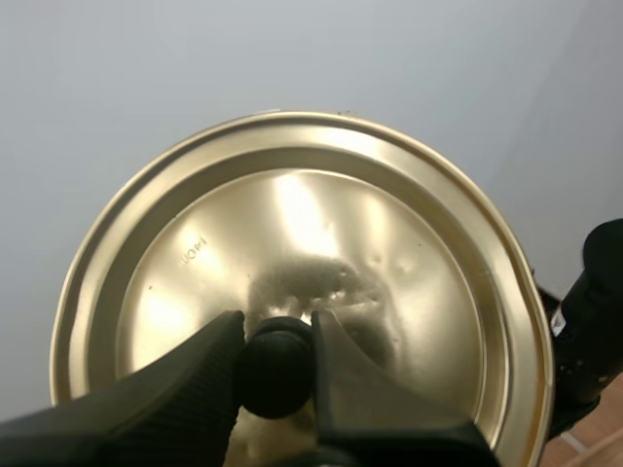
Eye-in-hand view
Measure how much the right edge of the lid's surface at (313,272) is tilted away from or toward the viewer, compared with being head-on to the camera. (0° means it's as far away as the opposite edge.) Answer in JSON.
{"direction": "toward", "degrees": 7}

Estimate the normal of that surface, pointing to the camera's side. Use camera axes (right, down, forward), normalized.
x=-0.12, y=-0.04, z=-0.99

